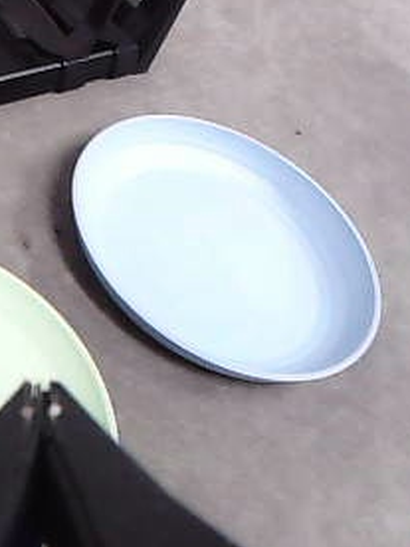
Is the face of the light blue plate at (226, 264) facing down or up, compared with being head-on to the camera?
up
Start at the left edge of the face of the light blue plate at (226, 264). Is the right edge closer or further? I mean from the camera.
further
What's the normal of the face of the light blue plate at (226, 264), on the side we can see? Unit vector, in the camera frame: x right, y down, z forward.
(0.46, -0.60, -0.66)
